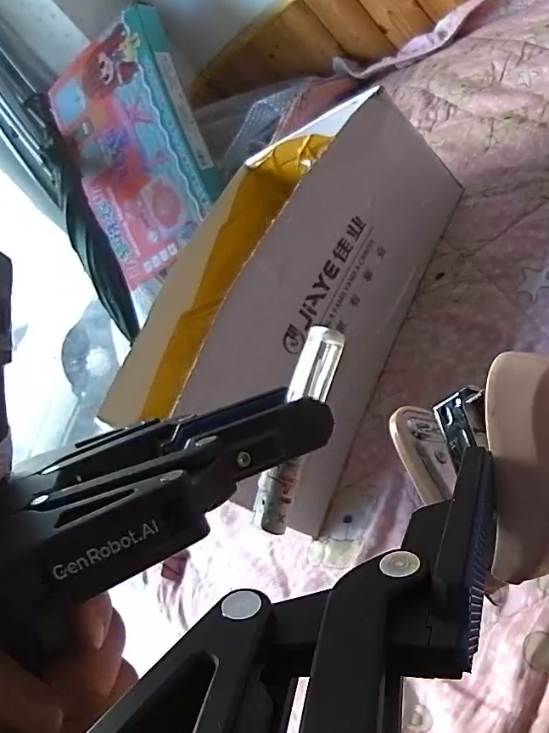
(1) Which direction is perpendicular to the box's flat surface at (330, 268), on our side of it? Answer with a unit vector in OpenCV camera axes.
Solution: [0.48, 0.01, -0.88]
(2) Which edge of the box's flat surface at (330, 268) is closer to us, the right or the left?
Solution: Left
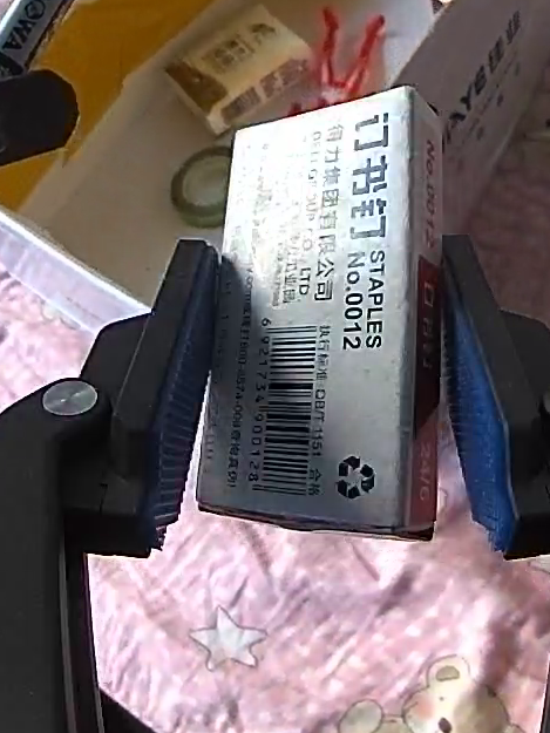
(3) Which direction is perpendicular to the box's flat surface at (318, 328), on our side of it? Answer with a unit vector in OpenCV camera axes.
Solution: [-0.54, -0.15, -0.83]
